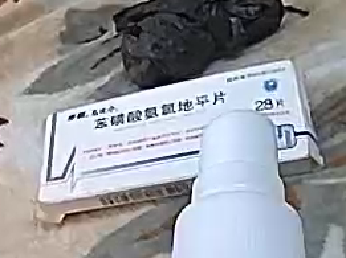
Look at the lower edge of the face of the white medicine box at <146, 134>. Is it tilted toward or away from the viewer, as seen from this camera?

toward

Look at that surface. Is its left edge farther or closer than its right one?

farther

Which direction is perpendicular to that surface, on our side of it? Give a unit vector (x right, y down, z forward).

[-0.28, -0.62, -0.73]

